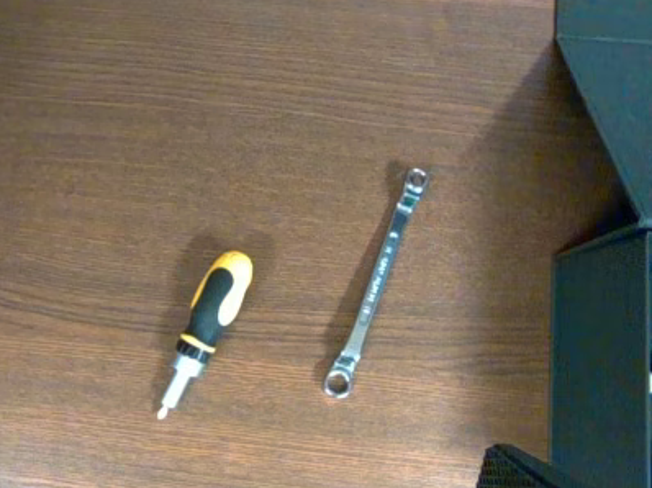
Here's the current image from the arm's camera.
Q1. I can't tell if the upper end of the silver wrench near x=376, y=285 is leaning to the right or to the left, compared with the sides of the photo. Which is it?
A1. right

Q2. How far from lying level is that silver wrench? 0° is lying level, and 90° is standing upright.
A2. 2 degrees

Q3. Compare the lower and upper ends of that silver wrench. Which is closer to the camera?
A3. lower

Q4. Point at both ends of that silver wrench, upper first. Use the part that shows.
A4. x=418, y=169 and x=335, y=397

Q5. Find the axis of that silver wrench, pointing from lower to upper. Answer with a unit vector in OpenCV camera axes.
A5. x=0.34, y=-0.89, z=0.30

